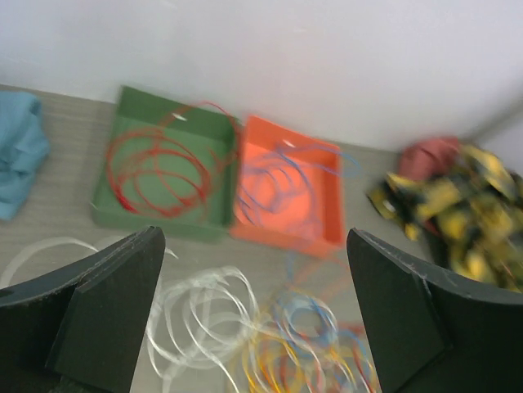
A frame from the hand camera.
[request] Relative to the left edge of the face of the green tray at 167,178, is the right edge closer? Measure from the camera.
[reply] Nope.
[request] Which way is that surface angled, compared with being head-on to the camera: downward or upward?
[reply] Up.
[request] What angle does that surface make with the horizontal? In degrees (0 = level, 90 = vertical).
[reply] 0 deg.
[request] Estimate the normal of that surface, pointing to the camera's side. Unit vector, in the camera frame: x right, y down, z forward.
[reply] [0.39, -0.46, -0.80]
